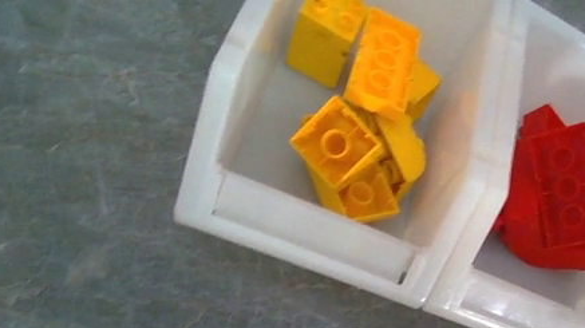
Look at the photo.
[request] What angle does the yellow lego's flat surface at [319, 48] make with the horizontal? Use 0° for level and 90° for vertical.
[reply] 89 deg
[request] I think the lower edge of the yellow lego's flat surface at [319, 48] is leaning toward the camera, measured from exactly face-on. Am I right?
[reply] No
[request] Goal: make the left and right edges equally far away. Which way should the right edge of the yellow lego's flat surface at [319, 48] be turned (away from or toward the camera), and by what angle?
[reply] Turn it 20 deg away from the camera
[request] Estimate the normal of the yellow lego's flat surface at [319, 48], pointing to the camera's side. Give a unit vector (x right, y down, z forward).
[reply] (-0.30, 0.73, -0.62)
